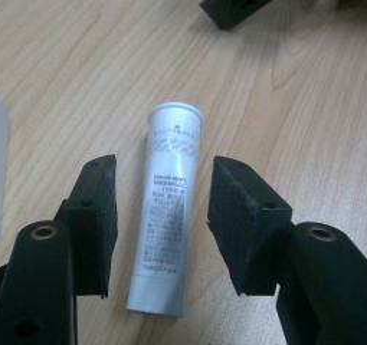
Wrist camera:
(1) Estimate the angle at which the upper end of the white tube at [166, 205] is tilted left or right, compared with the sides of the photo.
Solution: 4 degrees right
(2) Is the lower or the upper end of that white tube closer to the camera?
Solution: The lower end
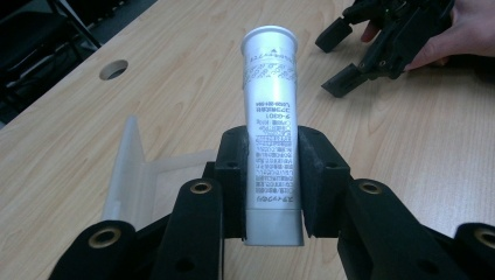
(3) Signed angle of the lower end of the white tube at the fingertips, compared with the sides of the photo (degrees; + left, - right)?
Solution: 1
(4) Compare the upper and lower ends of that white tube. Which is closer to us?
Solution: The lower end
